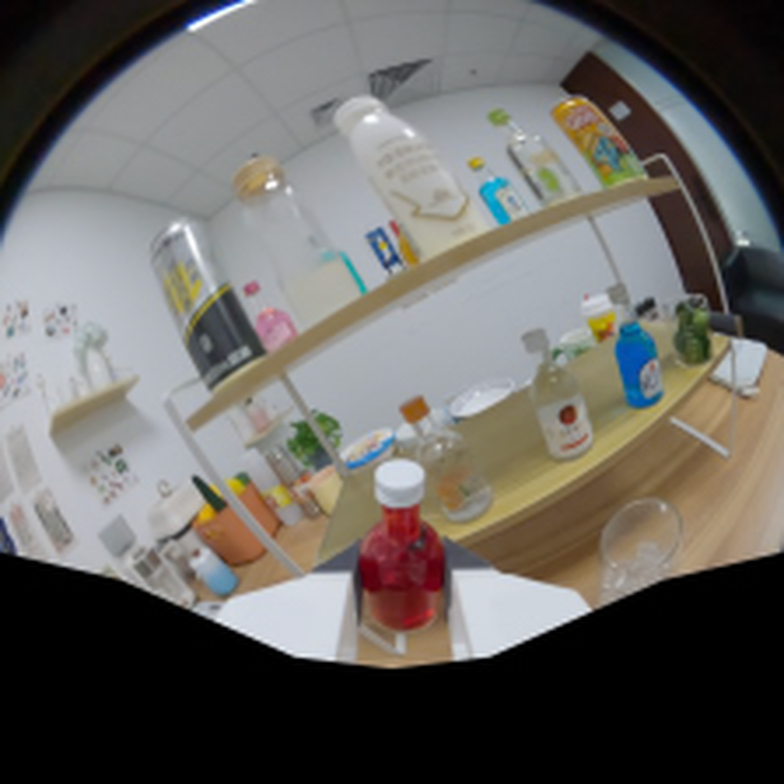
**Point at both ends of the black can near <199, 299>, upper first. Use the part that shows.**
<170, 225> and <236, 372>

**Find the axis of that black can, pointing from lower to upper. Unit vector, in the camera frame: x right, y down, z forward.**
[-0.49, -0.85, -0.19]

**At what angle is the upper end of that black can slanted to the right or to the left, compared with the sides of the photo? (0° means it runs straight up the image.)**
25° left

